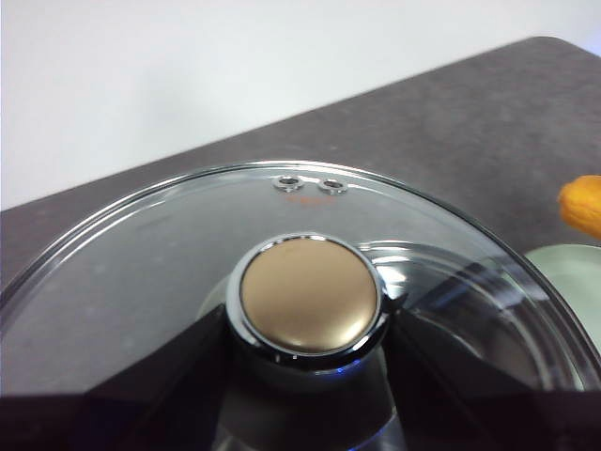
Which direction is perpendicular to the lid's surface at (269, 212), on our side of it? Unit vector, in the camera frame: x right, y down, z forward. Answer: (0.04, -0.64, -0.77)
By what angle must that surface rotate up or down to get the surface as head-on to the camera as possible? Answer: turn it down by 41 degrees
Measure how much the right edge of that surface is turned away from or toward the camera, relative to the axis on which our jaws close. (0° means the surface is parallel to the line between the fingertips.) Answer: away from the camera by 4 degrees
